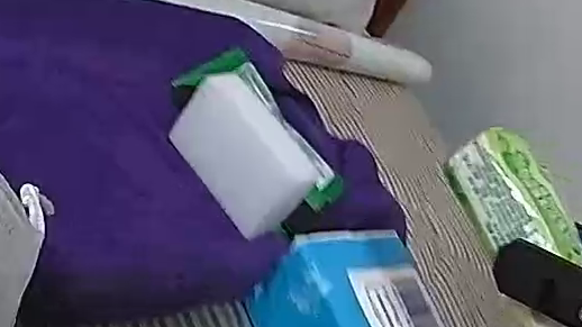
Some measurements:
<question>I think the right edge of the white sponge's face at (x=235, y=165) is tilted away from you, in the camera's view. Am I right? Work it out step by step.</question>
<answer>Normal (right, down, forward): (-0.45, 0.07, -0.89)
Result: No</answer>
